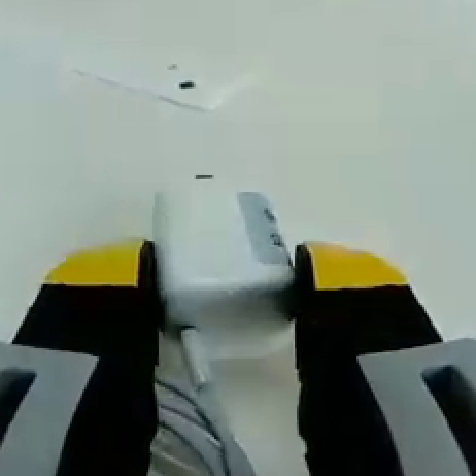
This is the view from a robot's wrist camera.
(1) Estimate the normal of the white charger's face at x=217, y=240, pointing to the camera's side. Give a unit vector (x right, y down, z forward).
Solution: (0.04, -0.75, -0.66)
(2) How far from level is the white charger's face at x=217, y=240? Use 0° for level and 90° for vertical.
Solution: 2°
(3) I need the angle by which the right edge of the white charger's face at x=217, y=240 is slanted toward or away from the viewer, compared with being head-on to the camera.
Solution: 1° away
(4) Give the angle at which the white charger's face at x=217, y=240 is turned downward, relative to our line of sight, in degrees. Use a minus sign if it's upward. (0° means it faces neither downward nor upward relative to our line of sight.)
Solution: -48
